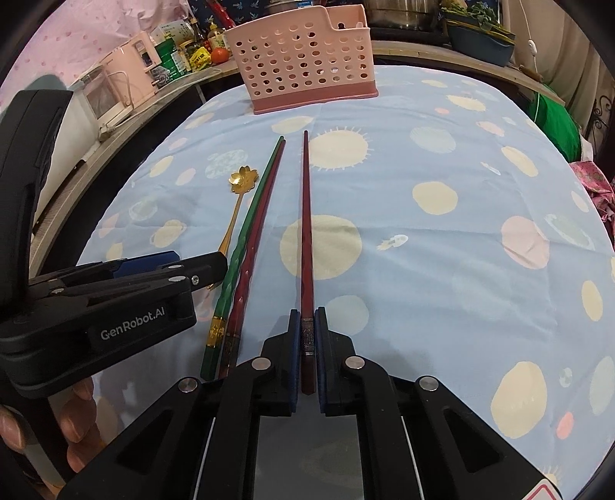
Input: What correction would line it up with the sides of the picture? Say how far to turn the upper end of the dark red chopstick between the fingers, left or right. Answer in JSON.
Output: {"turn": "right", "degrees": 1}
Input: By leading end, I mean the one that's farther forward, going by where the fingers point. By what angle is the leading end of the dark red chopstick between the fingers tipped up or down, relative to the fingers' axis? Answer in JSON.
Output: {"direction": "up", "degrees": 41}
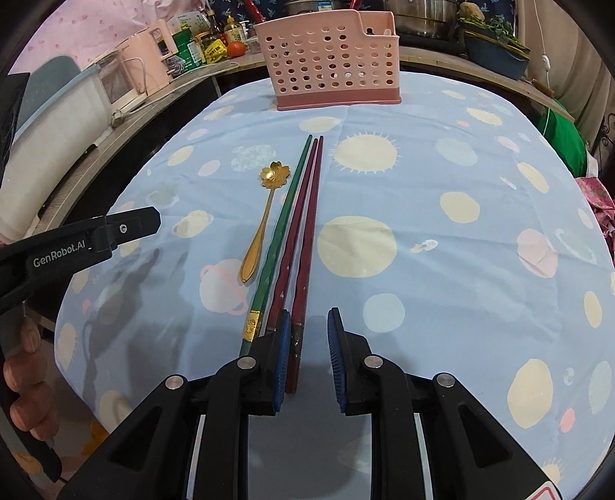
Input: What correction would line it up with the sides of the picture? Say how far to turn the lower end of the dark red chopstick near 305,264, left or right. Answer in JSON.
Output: {"turn": "right", "degrees": 7}
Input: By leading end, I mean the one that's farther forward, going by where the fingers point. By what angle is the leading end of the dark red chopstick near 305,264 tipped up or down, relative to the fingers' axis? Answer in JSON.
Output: {"direction": "up", "degrees": 44}
